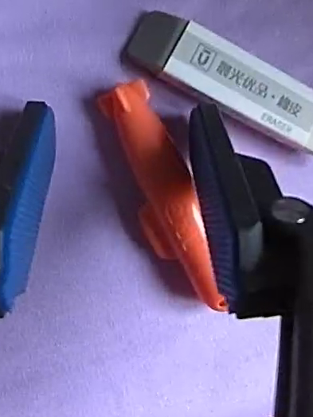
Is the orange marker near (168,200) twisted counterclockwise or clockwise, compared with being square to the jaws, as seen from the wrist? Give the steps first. Ends: upper (124,83); lower (214,315)
Axis, lower to upper (right, down, forward): x=-0.35, y=-0.93, z=-0.14
Fingers: x=-0.06, y=-0.65, z=0.76
Result: Counterclockwise
